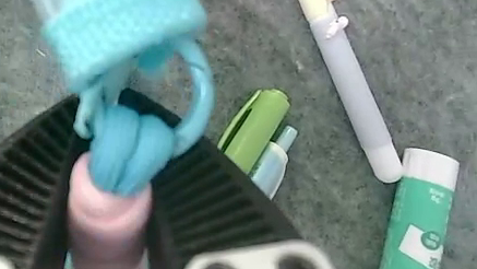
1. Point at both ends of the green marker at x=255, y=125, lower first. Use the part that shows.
x=230, y=160 and x=280, y=90
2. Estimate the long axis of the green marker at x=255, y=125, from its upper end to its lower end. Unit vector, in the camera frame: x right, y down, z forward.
(-0.58, 0.79, -0.20)
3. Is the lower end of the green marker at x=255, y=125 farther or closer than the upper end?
closer
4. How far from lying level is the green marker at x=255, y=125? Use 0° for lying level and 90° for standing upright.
0 degrees
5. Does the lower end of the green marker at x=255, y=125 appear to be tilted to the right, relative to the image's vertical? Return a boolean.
false
